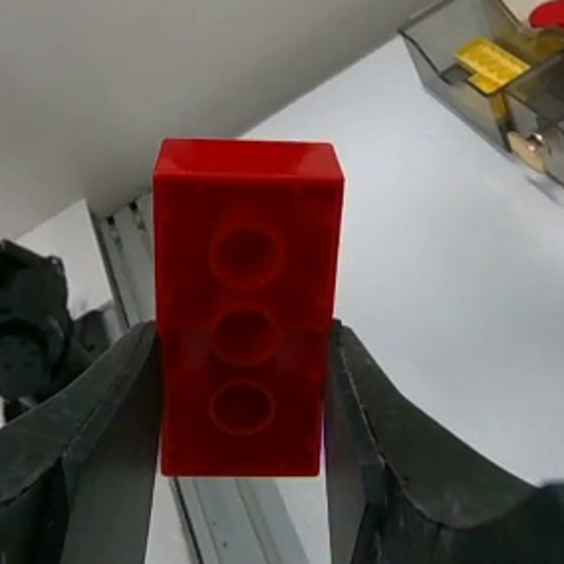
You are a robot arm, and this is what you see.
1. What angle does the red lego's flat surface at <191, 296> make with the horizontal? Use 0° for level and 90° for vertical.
73°
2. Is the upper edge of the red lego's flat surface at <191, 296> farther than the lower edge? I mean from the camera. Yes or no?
no
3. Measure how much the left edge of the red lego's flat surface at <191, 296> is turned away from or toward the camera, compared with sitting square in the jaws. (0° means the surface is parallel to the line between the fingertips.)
3° toward the camera
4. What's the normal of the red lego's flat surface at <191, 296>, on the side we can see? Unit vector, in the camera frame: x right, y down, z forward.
[0.06, 0.43, -0.90]
